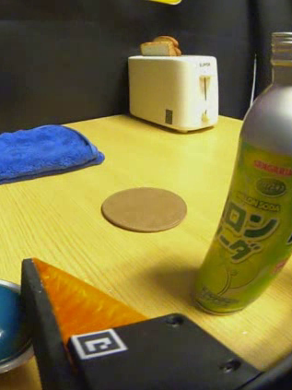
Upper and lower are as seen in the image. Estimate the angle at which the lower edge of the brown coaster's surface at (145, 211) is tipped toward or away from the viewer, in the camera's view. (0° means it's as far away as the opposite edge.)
59 deg toward the viewer
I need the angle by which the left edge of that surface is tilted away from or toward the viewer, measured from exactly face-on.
5 deg toward the viewer
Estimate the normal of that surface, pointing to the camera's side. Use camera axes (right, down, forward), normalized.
[0.04, -0.88, -0.47]
